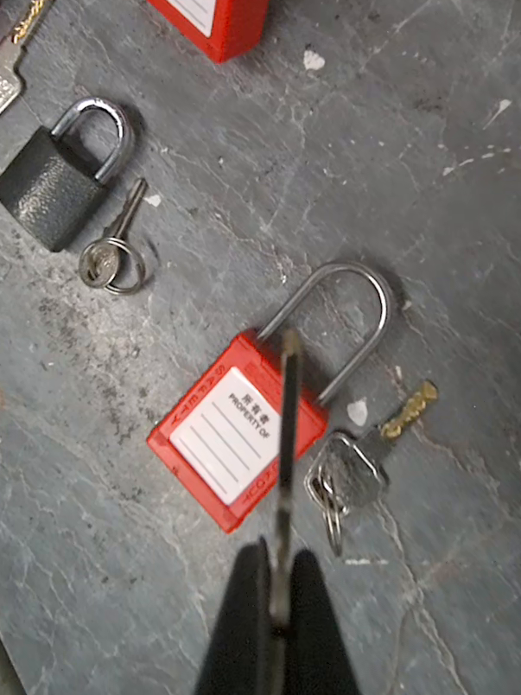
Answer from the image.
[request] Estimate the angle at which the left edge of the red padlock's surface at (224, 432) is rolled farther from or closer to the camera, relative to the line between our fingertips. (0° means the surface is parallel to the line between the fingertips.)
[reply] 8 degrees farther
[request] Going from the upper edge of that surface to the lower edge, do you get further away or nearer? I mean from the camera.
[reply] further away
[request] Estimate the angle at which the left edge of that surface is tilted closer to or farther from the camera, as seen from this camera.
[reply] 13 degrees farther
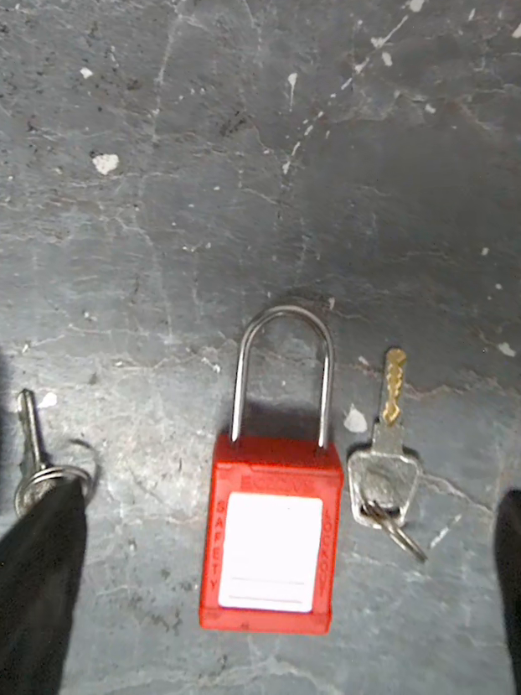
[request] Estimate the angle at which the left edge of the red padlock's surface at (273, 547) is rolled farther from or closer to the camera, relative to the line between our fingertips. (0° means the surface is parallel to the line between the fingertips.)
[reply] 3 degrees closer
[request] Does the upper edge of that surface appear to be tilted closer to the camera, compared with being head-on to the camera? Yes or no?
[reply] yes
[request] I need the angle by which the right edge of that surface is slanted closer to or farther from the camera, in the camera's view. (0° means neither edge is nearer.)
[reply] 3 degrees farther
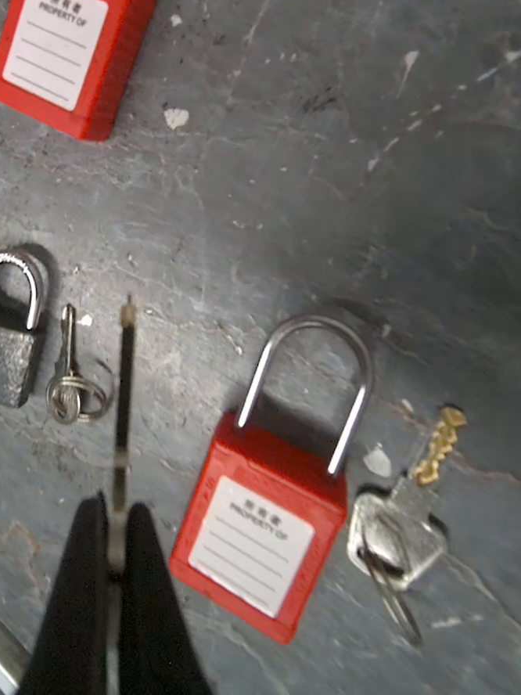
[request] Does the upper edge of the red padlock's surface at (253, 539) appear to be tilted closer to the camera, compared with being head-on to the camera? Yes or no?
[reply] yes
